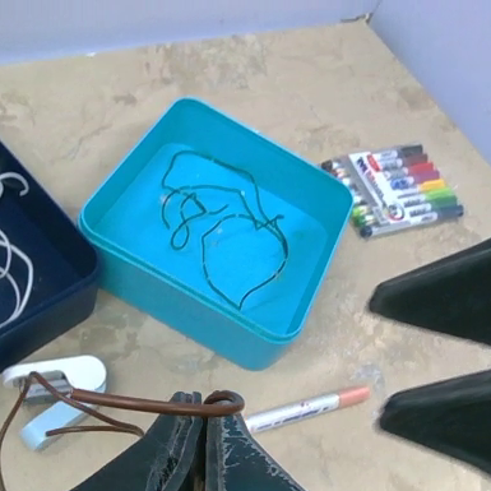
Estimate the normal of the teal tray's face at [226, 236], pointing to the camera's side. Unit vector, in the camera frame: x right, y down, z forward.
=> (0.31, -0.56, -0.77)
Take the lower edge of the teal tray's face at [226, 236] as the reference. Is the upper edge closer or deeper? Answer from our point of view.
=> Deeper
